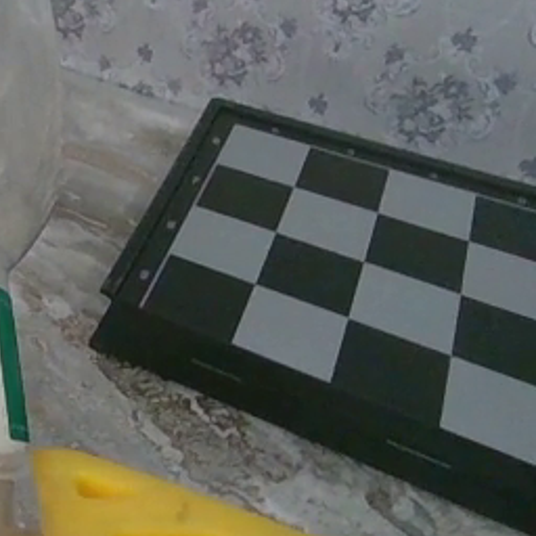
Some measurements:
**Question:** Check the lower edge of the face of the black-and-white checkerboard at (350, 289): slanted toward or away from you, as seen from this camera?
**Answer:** toward me

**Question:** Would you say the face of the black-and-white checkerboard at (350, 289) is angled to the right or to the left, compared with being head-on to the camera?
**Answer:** to the right

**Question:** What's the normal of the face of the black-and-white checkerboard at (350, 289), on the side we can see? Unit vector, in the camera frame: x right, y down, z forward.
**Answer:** [0.25, -0.69, -0.67]

